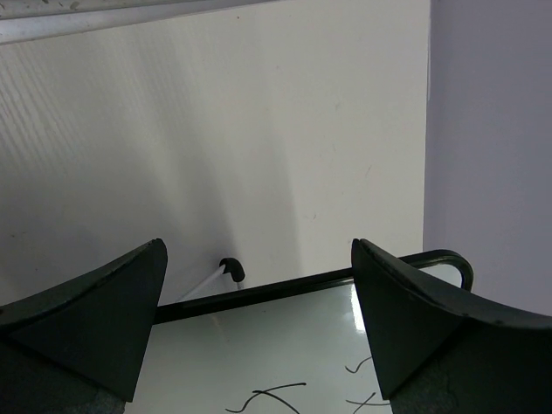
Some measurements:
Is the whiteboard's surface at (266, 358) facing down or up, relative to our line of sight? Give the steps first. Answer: Normal (right, down, forward): [0.25, 0.40, -0.88]
Result: down
